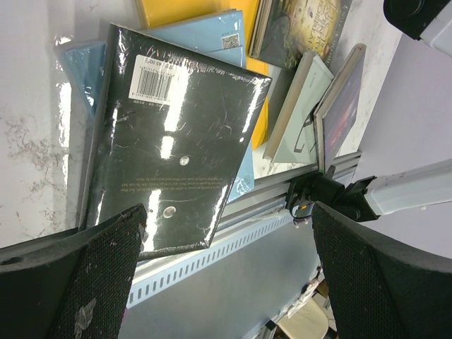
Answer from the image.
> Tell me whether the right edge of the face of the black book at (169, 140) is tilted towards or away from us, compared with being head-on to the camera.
away from us
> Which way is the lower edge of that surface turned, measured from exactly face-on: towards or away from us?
away from us
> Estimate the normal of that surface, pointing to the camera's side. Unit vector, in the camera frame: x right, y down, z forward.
x=0.56, y=0.47, z=-0.68
